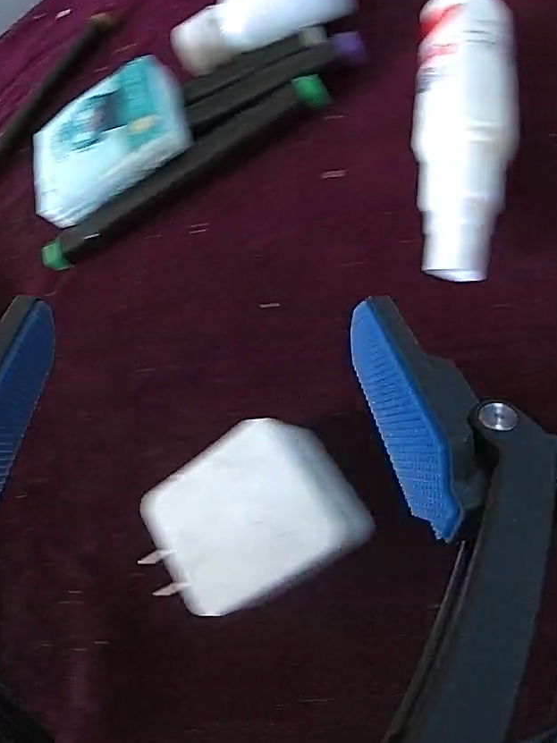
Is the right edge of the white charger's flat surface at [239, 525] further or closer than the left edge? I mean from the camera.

Closer.

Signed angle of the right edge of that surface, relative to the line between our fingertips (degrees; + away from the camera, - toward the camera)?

-35

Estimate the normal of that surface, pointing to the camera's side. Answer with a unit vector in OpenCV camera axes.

[-0.46, -0.21, -0.86]

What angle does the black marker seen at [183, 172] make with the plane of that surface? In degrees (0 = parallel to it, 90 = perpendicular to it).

0 degrees.

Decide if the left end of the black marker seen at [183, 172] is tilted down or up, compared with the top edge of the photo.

Down.

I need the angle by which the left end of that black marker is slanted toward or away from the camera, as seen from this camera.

Away by 20 degrees.

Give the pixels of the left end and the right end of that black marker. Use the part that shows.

[46, 265] and [320, 80]

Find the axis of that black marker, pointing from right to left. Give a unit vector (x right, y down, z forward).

[-0.84, 0.42, 0.35]

